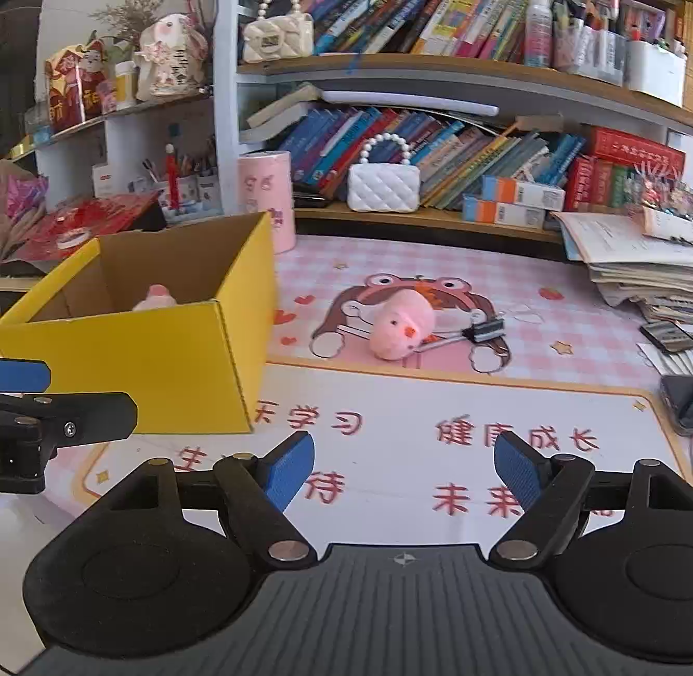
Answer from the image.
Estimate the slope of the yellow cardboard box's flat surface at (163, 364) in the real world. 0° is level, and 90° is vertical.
89 degrees
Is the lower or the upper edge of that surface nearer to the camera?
Upper
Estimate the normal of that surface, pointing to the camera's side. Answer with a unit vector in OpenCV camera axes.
[0.06, 0.56, -0.83]
